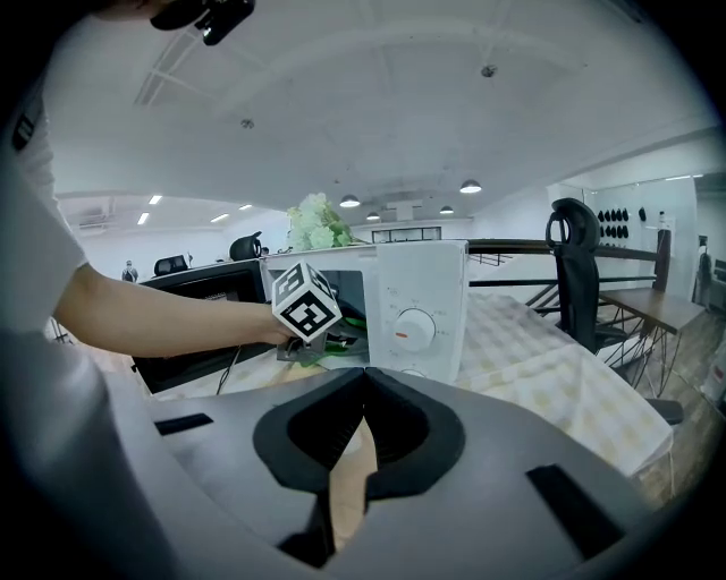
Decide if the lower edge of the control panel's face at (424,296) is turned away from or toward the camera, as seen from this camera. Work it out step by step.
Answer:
Normal (right, down, forward): (-0.54, 0.28, -0.79)
Result: Away.
